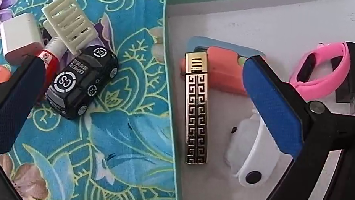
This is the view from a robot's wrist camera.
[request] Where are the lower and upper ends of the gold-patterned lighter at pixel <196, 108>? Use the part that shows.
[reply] <194, 164> and <195, 52>
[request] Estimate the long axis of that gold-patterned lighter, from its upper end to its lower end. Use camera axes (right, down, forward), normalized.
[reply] (0.00, 1.00, -0.05)
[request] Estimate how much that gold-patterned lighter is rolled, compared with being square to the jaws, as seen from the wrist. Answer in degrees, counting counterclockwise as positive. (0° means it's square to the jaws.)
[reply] -3
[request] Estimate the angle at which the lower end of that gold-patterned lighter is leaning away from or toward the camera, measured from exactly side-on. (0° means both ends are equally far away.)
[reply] Toward the camera by 1°.
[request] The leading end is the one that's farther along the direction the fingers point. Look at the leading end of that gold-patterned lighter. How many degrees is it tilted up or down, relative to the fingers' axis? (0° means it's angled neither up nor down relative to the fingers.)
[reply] Up by 46°.
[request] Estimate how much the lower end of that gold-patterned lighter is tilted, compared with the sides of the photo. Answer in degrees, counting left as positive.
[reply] 0
